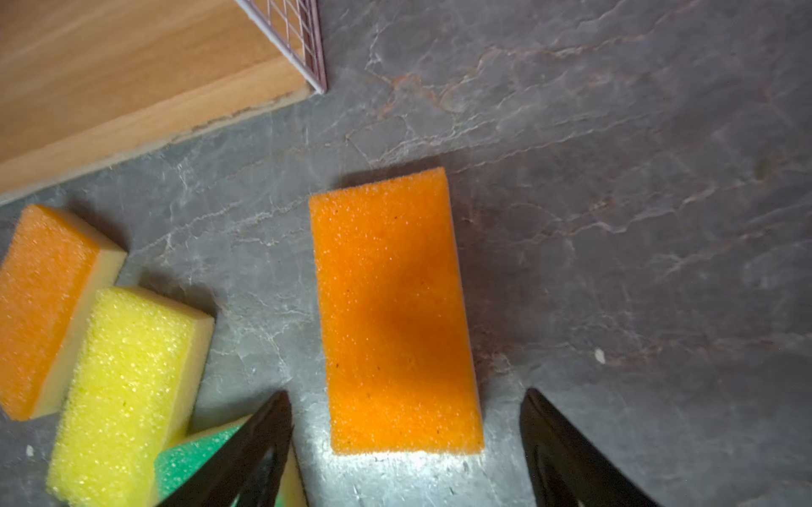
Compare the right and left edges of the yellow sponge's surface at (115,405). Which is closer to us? the right edge
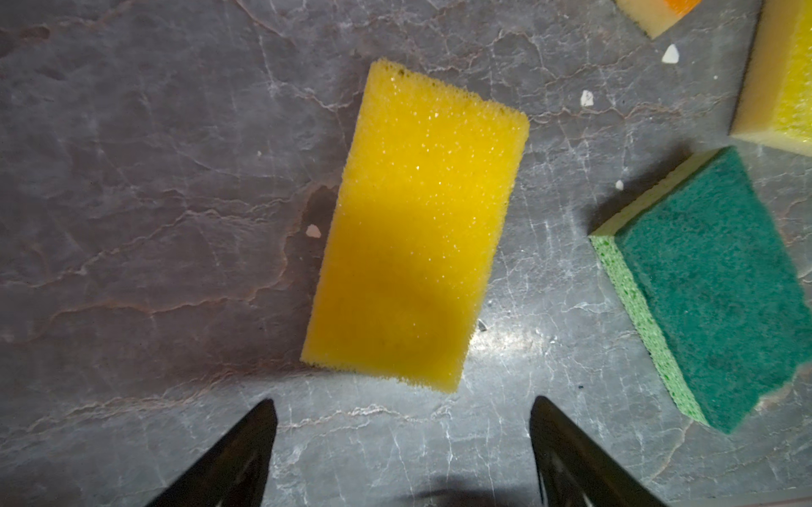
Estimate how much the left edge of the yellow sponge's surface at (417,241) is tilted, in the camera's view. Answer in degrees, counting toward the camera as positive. 10
